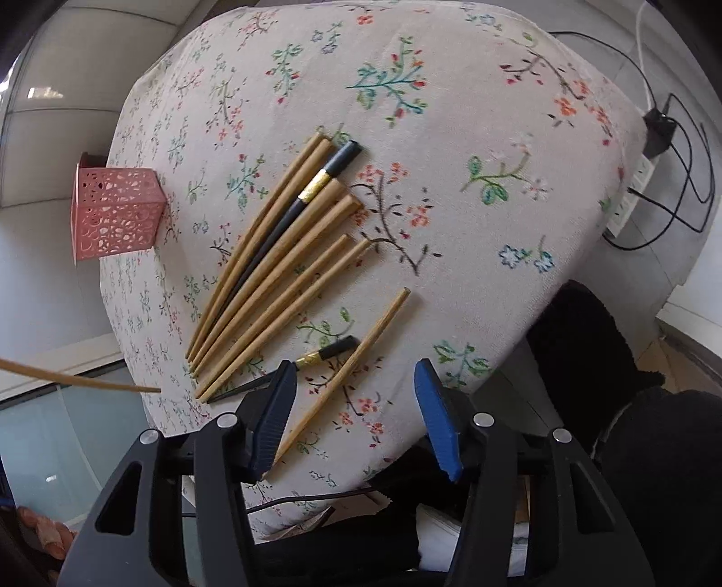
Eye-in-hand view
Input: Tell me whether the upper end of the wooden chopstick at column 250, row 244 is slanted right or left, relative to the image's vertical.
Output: Right
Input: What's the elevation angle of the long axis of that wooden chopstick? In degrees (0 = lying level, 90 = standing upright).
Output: 1 deg
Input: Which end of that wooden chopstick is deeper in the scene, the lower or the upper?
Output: Lower
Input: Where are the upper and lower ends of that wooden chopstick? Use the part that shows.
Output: column 327, row 138 and column 190, row 359
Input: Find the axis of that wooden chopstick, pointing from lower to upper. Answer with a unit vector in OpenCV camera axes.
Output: [0.65, -0.61, -0.45]
